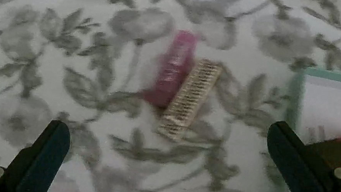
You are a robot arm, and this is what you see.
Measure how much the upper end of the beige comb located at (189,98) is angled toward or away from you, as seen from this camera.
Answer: 15° away
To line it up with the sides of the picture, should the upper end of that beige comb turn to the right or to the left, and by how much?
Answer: Turn it 31° left
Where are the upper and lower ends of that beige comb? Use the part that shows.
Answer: (212,59) and (165,137)
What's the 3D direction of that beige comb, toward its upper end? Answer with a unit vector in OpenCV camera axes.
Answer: (0.53, -0.82, 0.22)
